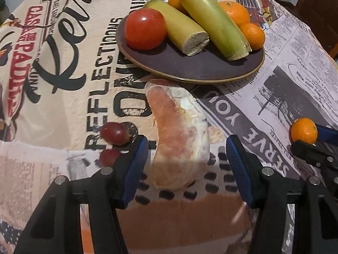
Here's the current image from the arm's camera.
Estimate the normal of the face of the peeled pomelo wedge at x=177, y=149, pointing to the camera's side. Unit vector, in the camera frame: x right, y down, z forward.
[-0.37, -0.33, -0.87]

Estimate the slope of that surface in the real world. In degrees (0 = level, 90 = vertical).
23°

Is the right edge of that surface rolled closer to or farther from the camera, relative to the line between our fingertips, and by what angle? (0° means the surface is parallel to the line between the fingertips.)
17° closer to the camera

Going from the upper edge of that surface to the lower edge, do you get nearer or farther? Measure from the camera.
Nearer

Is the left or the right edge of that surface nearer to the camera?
The right edge

